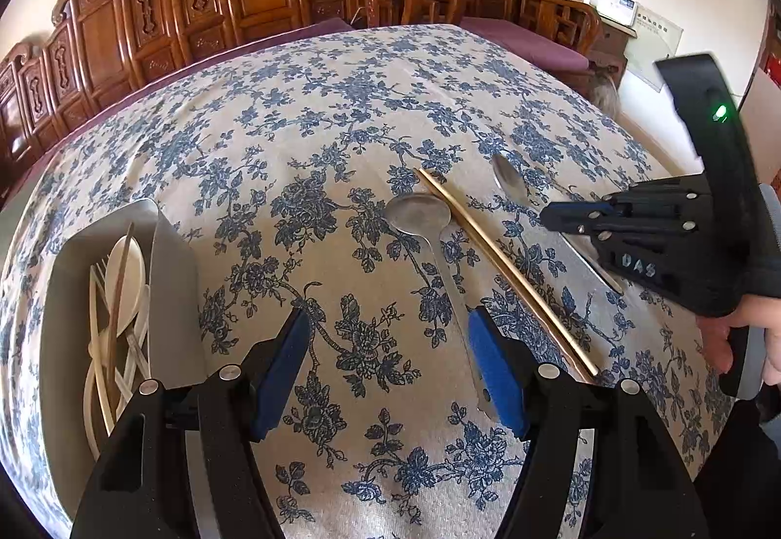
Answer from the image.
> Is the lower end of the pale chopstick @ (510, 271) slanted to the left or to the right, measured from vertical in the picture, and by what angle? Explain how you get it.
Ends: lower (594, 382); upper (416, 166)
Result: Right by 39°
